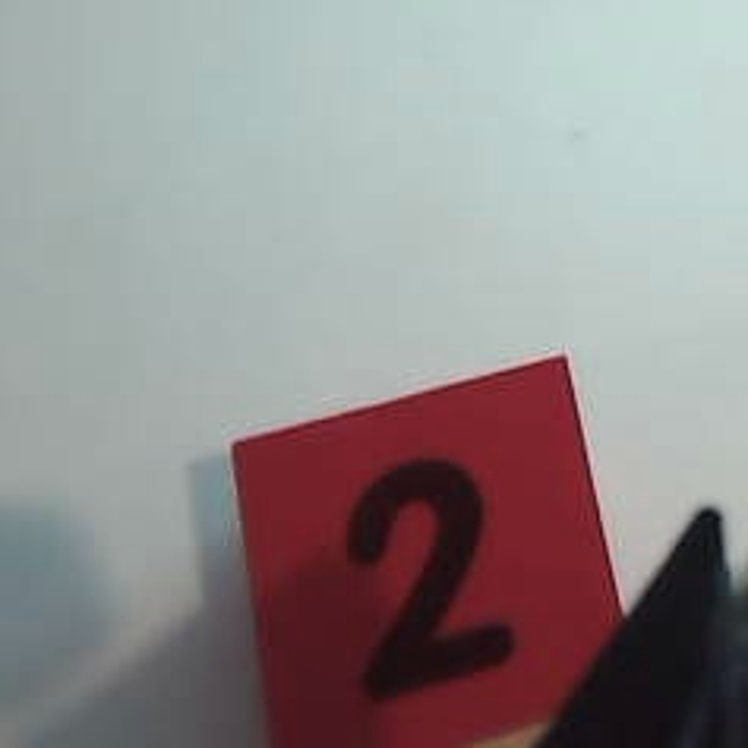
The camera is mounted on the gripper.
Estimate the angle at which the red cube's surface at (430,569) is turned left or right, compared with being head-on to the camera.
2 degrees left

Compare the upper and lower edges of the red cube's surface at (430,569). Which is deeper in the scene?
The upper edge

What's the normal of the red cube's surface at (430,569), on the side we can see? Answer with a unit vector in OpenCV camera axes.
[-0.07, -0.26, -0.96]

